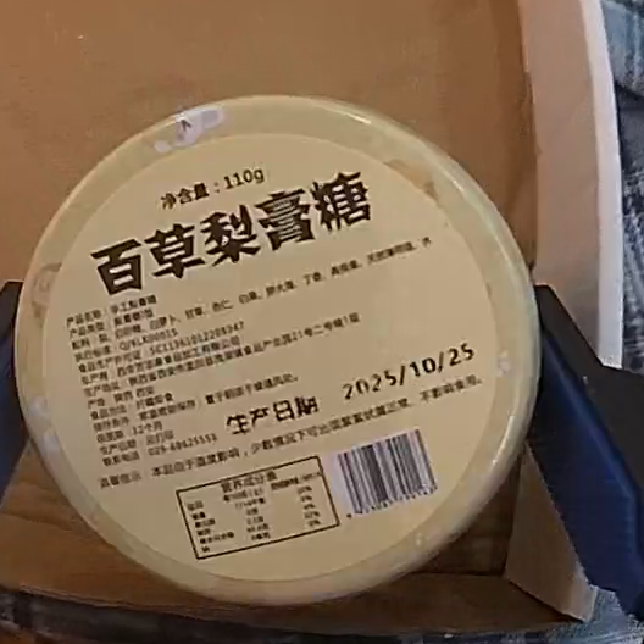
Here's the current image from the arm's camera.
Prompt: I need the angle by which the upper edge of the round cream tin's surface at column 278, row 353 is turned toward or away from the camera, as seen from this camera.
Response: 2° away

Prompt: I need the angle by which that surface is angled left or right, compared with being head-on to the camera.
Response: 5° left

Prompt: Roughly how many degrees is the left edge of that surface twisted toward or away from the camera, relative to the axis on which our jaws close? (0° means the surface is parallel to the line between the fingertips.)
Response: 5° away

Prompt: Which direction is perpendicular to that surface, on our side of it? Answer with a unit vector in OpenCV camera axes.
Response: [-0.02, -0.07, -1.00]

